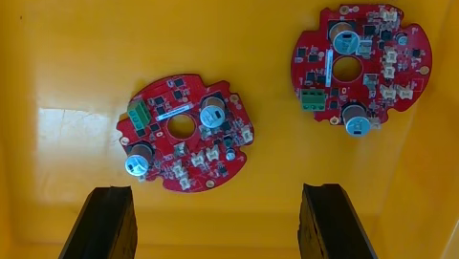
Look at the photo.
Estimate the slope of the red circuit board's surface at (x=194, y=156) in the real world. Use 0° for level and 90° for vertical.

12 deg.

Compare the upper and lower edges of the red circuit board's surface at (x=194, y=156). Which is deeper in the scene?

Lower.

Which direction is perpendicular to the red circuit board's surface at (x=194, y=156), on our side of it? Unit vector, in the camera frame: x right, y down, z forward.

x=-0.03, y=0.45, z=-0.89

